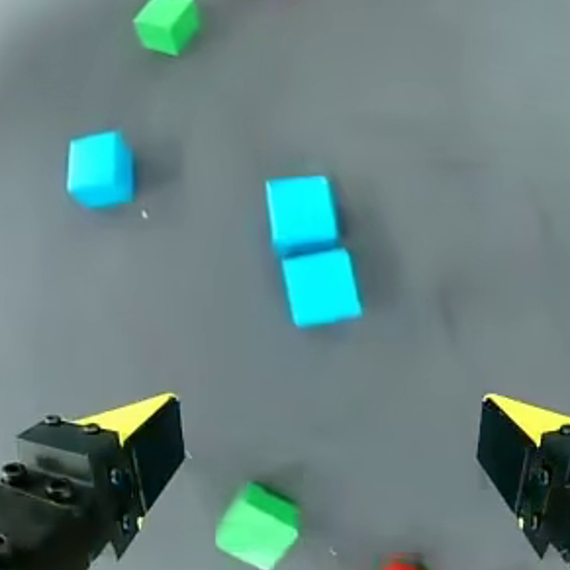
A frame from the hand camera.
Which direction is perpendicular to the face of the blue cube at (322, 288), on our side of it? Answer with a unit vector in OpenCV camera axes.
x=-0.01, y=-0.13, z=-0.99

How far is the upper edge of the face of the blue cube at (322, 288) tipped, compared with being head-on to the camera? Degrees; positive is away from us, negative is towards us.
7

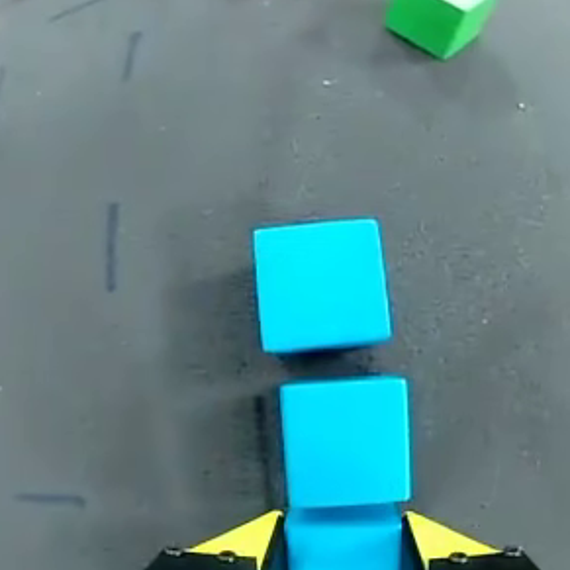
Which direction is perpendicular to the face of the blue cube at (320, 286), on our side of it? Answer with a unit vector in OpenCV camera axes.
x=-0.08, y=-0.19, z=-0.98

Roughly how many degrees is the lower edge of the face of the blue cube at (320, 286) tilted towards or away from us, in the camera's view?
11 degrees towards

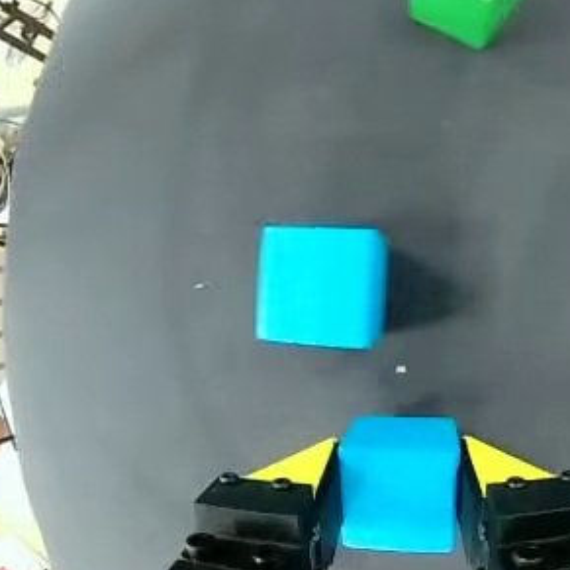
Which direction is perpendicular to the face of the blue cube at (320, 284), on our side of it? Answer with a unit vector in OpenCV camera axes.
x=-0.36, y=0.01, z=-0.93

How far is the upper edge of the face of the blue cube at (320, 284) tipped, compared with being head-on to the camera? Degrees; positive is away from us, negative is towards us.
-1

